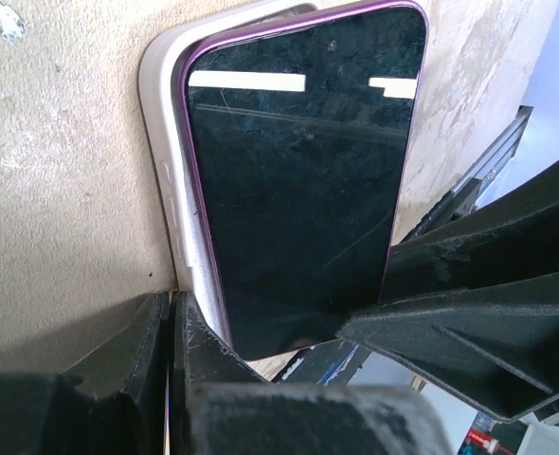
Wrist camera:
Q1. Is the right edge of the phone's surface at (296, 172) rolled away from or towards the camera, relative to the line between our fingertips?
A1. Away from the camera.

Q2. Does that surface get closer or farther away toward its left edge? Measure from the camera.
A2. Closer.

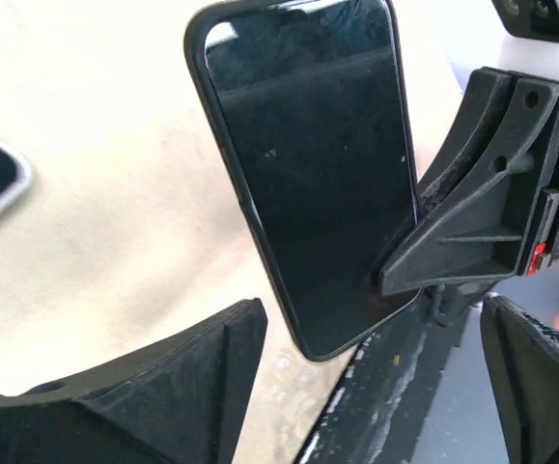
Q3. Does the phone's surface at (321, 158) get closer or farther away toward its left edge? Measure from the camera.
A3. Closer.

